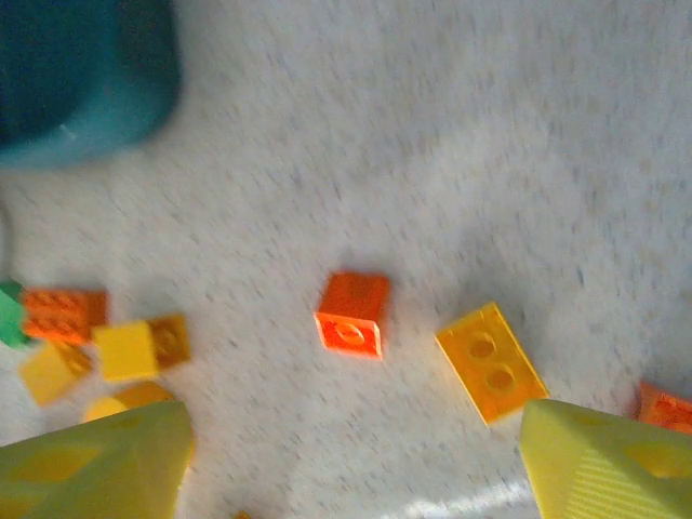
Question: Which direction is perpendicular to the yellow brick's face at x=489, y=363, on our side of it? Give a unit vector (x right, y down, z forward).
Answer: [-0.26, 0.00, -0.97]

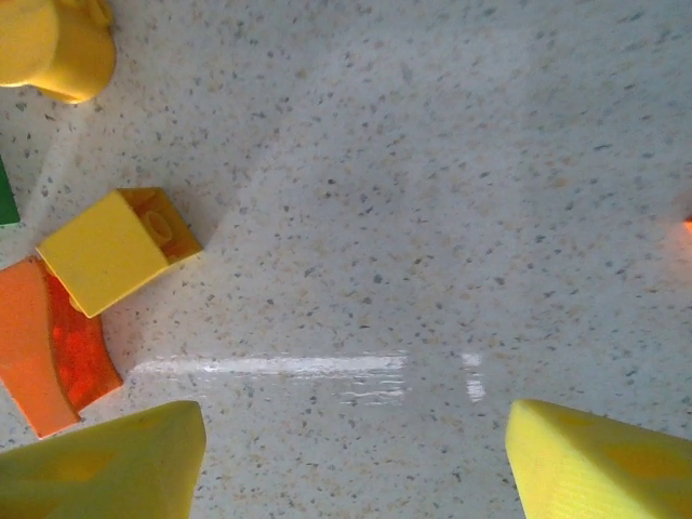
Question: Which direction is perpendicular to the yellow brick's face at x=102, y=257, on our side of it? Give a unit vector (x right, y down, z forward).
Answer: [-0.04, 0.17, -0.99]

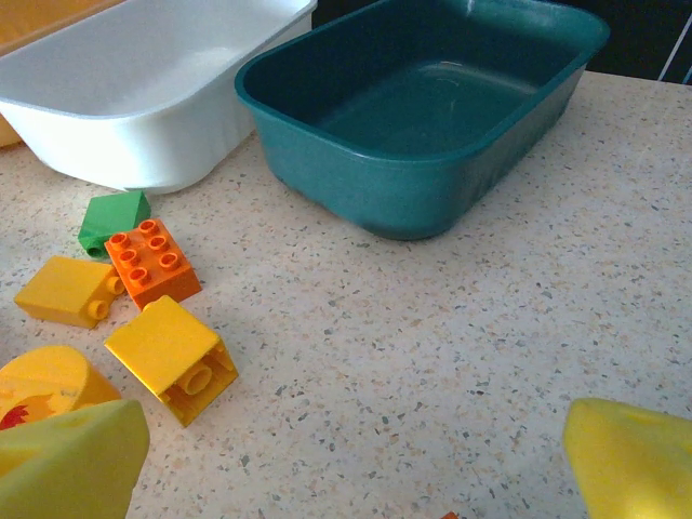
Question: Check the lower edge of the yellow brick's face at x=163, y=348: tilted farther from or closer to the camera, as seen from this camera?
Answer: closer to the camera

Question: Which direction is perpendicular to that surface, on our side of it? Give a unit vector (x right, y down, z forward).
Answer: [-0.04, -0.66, -0.75]

